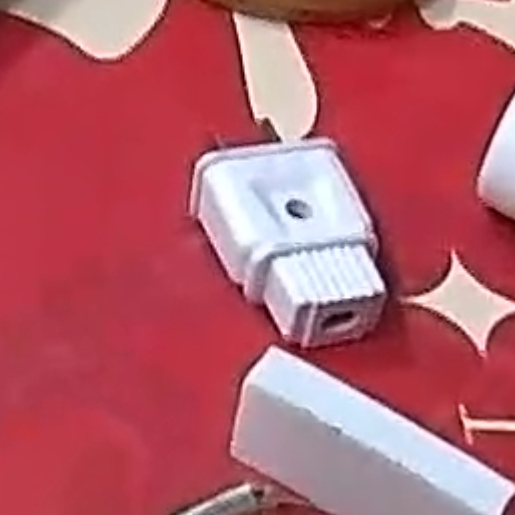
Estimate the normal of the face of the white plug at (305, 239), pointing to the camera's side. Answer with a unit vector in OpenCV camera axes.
(0.17, -0.63, -0.76)
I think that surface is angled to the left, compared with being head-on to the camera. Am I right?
no
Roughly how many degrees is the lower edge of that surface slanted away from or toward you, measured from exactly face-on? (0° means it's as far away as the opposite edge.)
41° toward me
